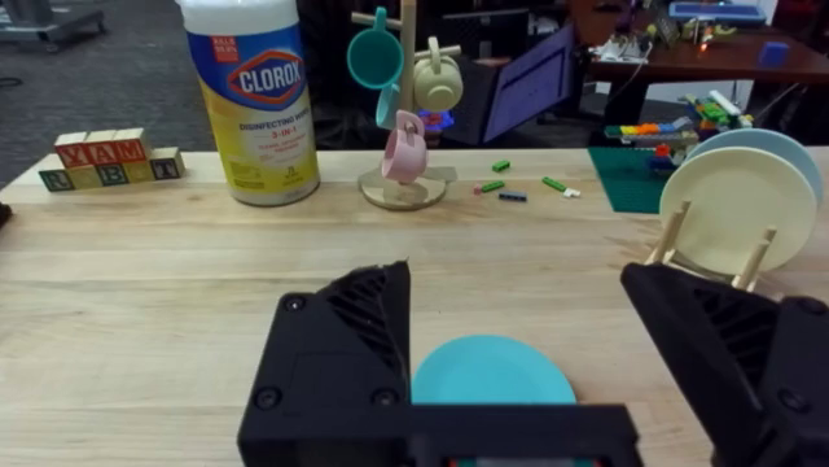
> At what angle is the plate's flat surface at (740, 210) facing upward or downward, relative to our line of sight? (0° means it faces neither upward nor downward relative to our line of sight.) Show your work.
Normal (right, down, forward): (-0.67, 0.31, -0.68)
Result: 16 degrees down
